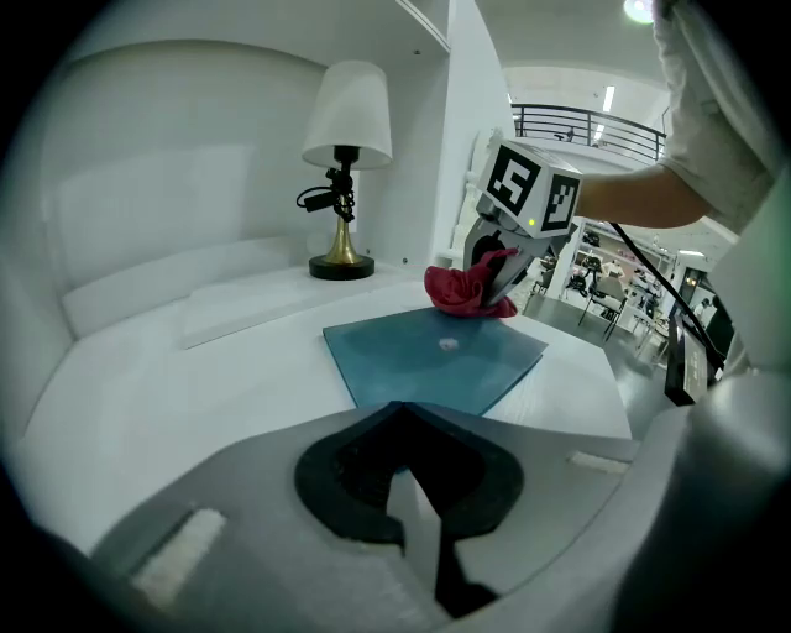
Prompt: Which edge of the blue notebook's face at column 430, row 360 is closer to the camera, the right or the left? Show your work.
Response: Normal (right, down, forward): [0.07, -0.86, -0.51]
Result: the left edge

